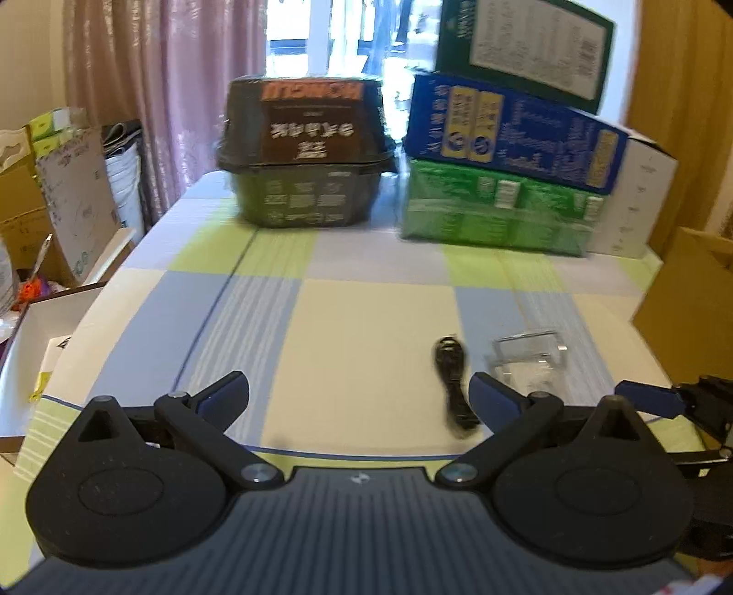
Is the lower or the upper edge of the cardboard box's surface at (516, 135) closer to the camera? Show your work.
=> Normal (right, down, forward): (0.00, 0.64, -0.77)
Result: upper
